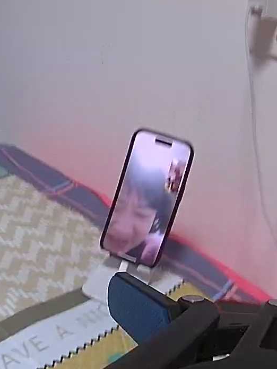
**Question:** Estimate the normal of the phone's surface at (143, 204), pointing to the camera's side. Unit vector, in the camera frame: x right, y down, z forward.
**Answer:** [-0.32, -0.04, -0.95]

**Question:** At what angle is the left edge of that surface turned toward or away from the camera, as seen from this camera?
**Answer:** away from the camera by 18°

